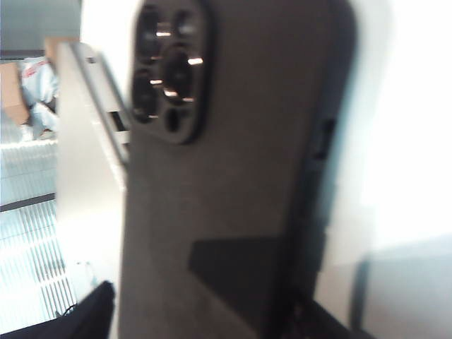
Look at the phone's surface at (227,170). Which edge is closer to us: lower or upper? upper
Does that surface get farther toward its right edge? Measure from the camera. no
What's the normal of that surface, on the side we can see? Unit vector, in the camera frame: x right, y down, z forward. [-0.69, 0.15, -0.70]
